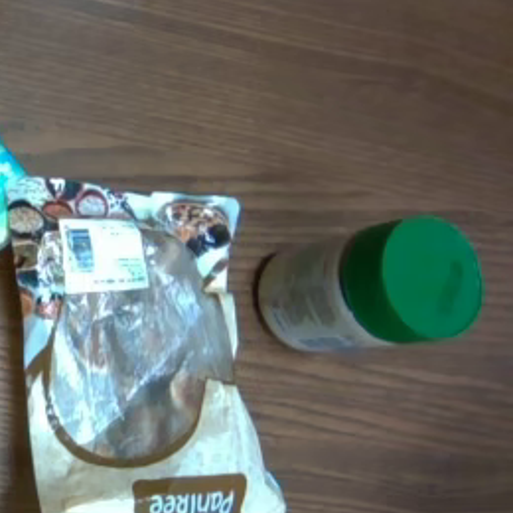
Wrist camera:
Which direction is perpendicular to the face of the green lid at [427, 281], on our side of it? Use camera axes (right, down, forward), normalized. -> x=0.68, y=-0.19, z=-0.71
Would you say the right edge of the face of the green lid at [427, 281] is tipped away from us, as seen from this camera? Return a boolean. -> True
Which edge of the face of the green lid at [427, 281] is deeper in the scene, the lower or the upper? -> Upper
